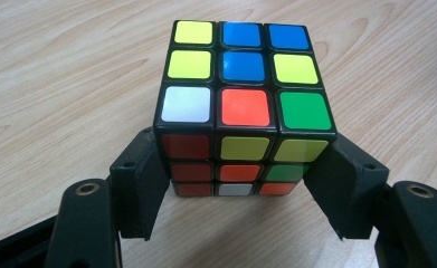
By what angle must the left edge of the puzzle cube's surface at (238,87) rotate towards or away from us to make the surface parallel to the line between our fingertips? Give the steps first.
Normal (right, down, forward): (0.05, -0.51, -0.86)
Line between the fingertips: (1.00, 0.00, 0.02)
Result: turn it away from us by 2°
